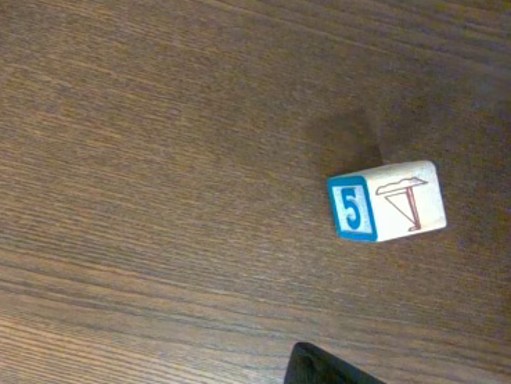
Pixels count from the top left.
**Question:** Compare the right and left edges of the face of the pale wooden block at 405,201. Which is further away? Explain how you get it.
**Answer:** Normal (right, down, forward): (0.36, -0.04, -0.93)
Result: right

